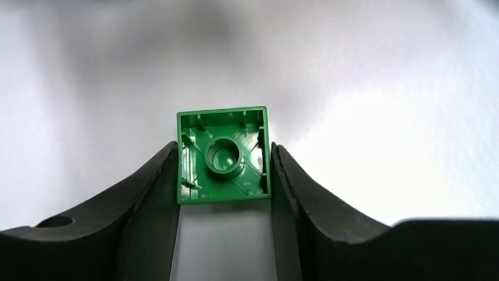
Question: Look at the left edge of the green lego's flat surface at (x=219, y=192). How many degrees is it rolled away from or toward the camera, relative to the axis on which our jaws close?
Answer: 2° away from the camera

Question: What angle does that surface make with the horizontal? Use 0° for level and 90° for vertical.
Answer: 4°

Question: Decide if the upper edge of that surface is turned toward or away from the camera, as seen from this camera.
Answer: away from the camera

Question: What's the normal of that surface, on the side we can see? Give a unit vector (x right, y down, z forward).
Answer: [-0.02, -0.27, -0.96]

